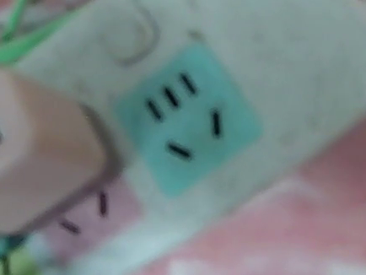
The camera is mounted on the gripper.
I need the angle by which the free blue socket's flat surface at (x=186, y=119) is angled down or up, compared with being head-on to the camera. Up by 5 degrees
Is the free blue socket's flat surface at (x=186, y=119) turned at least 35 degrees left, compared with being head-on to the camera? No
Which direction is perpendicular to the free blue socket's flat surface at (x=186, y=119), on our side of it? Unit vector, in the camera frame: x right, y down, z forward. [-0.27, -0.05, -0.96]
